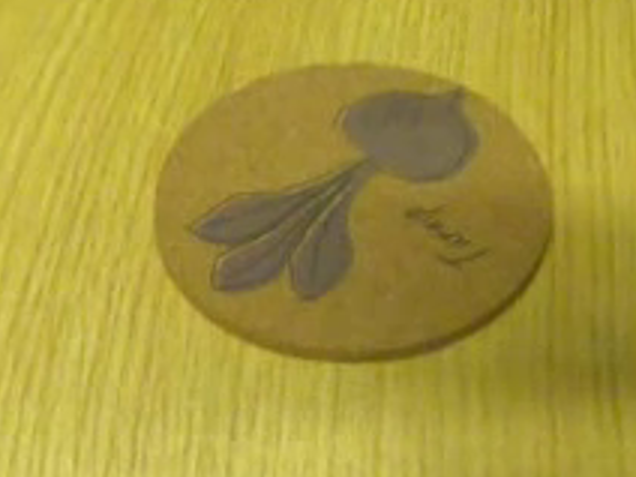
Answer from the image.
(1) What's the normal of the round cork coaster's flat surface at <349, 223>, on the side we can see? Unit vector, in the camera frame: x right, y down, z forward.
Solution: x=-0.01, y=-0.59, z=-0.81
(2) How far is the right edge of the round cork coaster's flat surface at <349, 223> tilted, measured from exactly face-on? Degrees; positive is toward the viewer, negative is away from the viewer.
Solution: -2
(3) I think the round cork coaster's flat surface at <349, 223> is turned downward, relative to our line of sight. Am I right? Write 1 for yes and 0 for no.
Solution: 0
